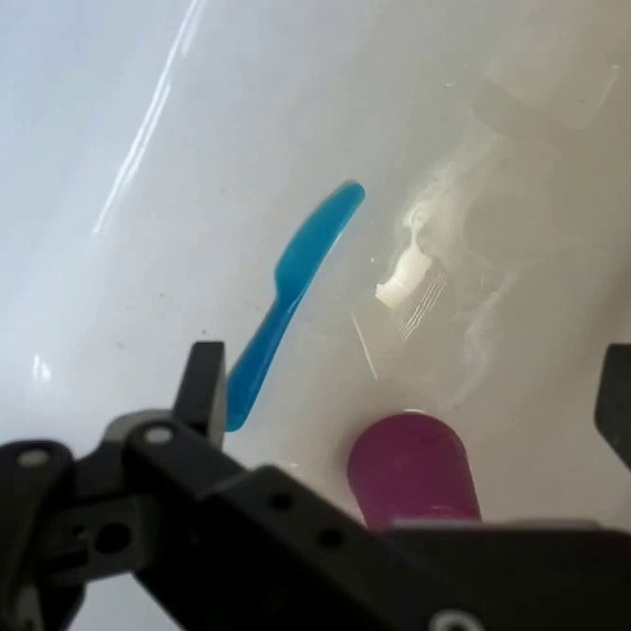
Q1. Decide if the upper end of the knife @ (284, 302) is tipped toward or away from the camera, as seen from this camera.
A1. Toward

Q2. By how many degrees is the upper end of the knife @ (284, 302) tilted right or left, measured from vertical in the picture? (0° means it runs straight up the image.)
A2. 27 degrees right

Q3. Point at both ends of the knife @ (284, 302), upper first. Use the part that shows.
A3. (347, 177) and (221, 428)

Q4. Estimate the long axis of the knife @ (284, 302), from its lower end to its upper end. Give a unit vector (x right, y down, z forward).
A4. [0.45, -0.87, -0.21]

